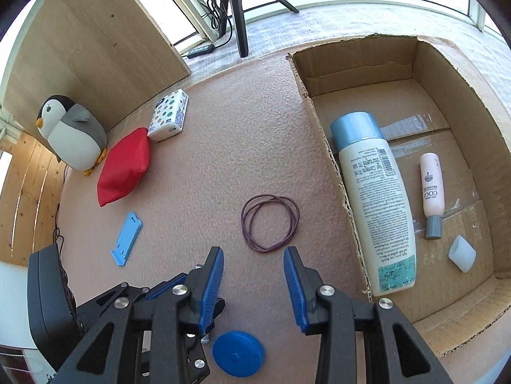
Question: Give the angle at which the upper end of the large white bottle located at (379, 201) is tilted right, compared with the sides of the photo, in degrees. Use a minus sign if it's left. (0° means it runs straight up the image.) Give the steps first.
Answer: Ends: upper (347, 114); lower (393, 293)
Result: -14

